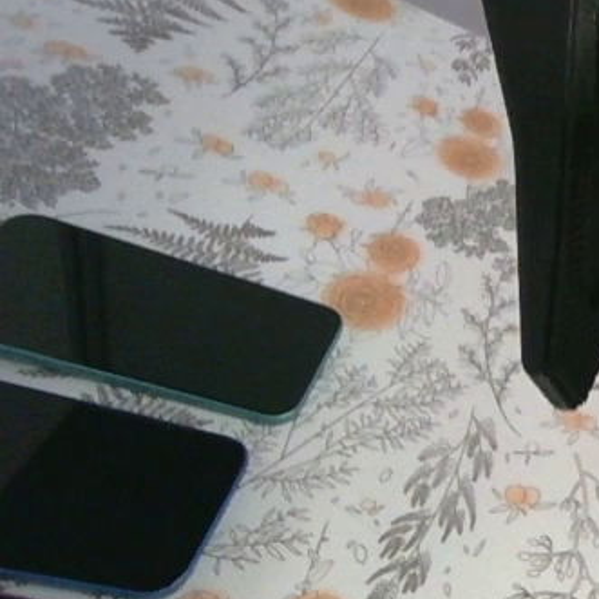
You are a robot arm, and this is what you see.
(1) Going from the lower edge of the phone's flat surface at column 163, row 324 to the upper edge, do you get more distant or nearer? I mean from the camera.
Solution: More distant.
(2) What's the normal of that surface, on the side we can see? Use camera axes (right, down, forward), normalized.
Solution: (0.09, -0.61, -0.79)
